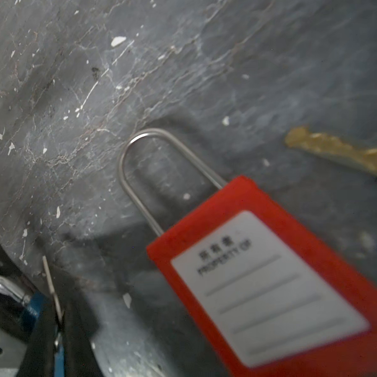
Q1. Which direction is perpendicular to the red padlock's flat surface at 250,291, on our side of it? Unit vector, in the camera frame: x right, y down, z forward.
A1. [-0.22, -0.12, -0.97]

